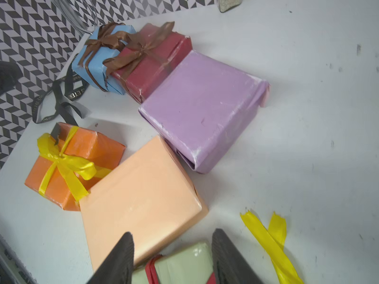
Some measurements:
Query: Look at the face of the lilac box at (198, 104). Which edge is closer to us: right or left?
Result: Right.
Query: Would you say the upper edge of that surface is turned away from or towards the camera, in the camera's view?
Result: Away.
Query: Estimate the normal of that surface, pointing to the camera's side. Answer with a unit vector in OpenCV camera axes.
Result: x=-0.16, y=-0.37, z=-0.92
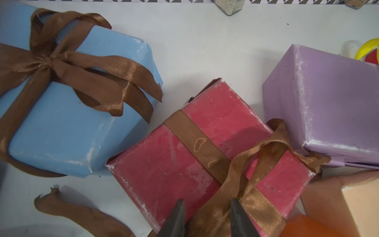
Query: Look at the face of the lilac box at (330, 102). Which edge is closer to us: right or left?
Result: Left.
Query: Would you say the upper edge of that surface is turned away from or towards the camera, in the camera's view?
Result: Away.
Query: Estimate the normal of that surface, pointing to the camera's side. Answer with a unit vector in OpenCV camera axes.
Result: x=0.10, y=-0.32, z=-0.94
